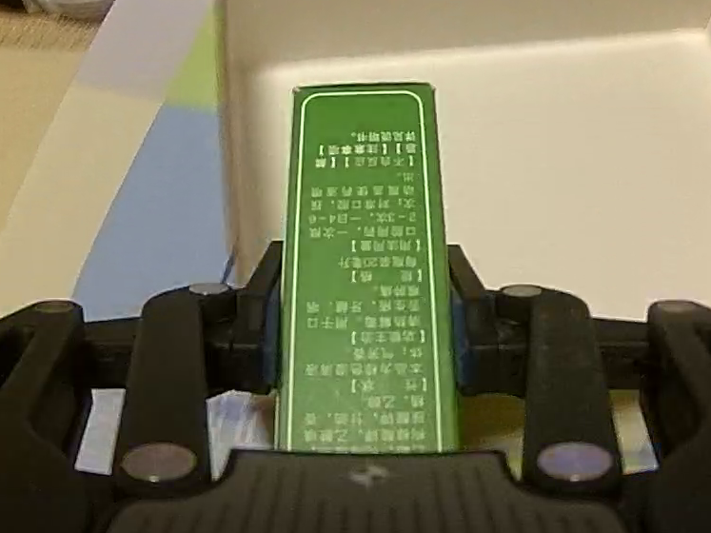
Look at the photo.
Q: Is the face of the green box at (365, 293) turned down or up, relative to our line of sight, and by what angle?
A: up by 21°
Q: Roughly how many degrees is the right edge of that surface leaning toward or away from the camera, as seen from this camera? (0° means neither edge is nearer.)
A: toward by 1°
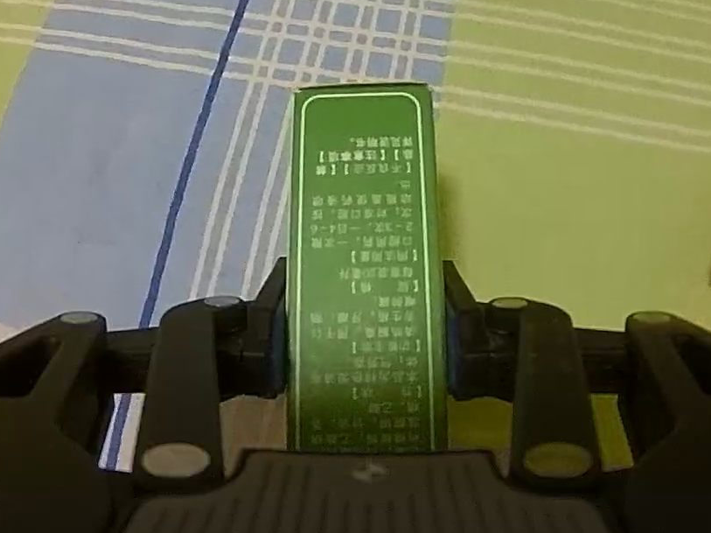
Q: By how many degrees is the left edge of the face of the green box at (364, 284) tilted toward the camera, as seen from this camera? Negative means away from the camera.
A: -3
